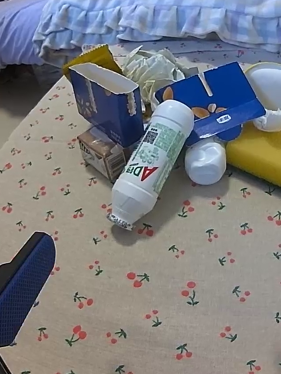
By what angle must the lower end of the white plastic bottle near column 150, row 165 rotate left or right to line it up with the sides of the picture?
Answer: turn it 27° right
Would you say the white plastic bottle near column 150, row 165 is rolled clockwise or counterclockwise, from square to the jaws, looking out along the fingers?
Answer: clockwise
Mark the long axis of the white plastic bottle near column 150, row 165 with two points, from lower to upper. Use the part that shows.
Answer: column 119, row 226 and column 182, row 103
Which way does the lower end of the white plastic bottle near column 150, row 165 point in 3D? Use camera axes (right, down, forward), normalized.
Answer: [-0.45, 0.89, -0.07]
